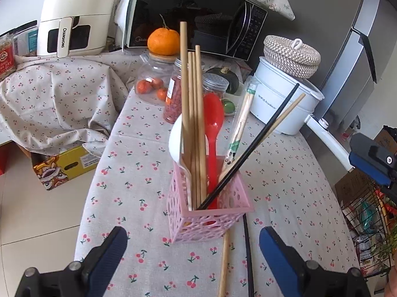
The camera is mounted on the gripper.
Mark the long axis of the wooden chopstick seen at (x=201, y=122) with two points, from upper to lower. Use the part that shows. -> (x=197, y=45) and (x=203, y=201)
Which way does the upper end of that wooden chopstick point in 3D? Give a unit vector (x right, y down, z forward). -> (-0.03, -0.97, -0.23)
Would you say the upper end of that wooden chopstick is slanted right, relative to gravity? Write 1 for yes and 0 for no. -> 0
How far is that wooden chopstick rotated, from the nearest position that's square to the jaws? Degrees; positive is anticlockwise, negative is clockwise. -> 3
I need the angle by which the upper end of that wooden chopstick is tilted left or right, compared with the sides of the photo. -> 2 degrees left
